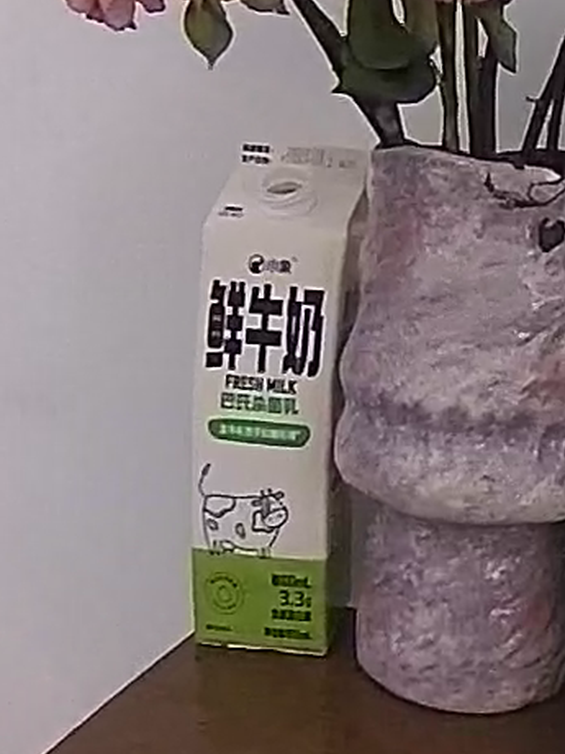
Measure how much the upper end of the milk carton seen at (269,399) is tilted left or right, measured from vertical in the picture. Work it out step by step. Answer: Ends: upper (286,142); lower (275,657)
Result: Right by 1°
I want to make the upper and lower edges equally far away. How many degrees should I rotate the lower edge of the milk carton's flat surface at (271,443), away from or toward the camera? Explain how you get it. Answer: Normal (right, down, forward): (-0.26, 0.18, -0.95)
Result: Turn it toward the camera by 14°
